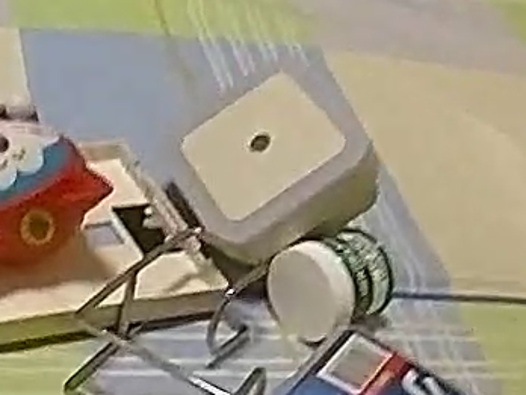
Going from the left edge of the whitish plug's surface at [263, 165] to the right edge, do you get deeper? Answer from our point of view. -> No.
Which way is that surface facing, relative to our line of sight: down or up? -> Up.
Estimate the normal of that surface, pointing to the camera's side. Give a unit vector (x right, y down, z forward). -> [-0.36, -0.56, -0.74]
